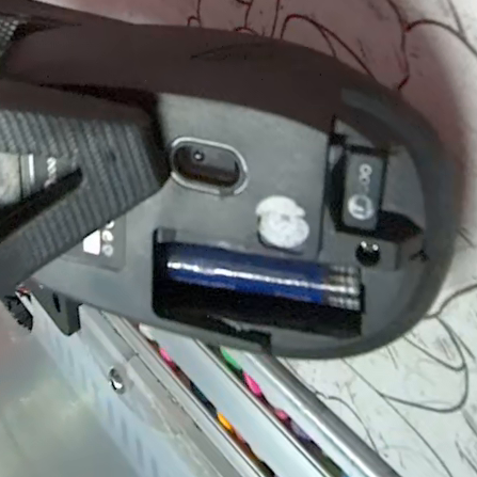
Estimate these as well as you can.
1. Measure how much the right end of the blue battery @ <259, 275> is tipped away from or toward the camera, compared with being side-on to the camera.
3° toward.
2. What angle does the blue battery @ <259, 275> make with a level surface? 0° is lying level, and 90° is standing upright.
39°.
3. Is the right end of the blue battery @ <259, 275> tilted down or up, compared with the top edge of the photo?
Down.
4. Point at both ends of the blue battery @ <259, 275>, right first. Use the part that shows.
<362, 292> and <161, 260>
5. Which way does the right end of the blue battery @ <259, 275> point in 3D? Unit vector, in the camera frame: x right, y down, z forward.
x=0.99, y=0.12, z=-0.09
